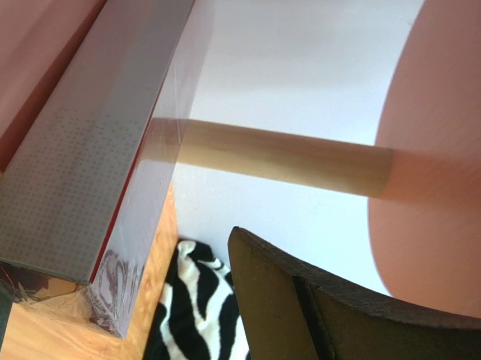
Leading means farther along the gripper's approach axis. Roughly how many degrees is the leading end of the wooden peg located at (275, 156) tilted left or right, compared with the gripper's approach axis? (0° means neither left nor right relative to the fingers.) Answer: left by 71°
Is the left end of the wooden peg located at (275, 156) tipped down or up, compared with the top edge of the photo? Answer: up
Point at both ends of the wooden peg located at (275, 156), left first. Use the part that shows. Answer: (181, 139) and (387, 177)
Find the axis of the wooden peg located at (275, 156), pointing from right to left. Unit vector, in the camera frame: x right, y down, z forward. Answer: (-0.98, -0.21, -0.01)
